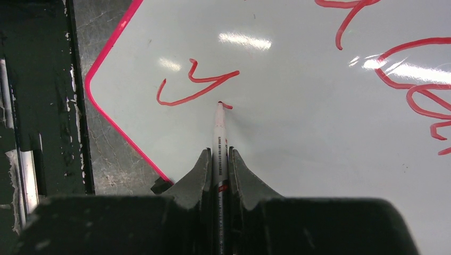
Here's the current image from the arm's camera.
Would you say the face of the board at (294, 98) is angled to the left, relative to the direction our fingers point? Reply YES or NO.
YES
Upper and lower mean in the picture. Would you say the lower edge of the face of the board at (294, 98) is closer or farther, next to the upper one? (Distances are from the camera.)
Farther.
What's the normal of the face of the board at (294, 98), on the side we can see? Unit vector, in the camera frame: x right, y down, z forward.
(-0.30, 0.46, -0.84)
